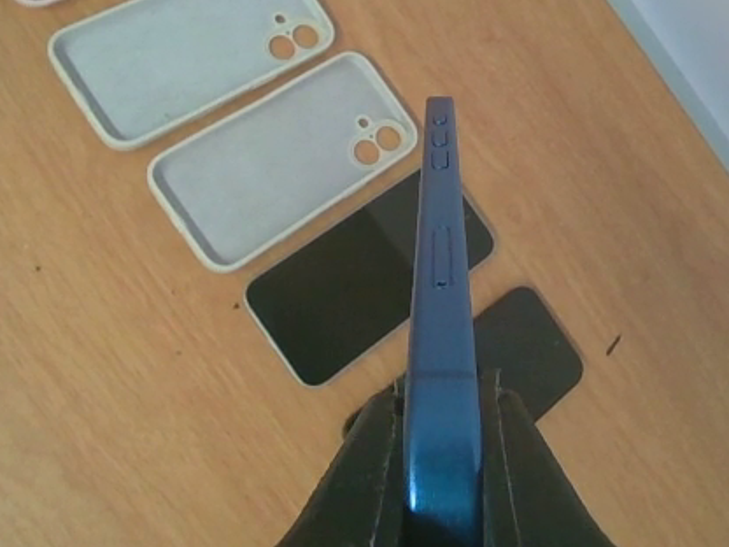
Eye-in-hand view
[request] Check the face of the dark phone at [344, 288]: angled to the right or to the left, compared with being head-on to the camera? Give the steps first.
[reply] Normal (right, down, forward): [0.25, -0.13, -0.96]
Result: to the right
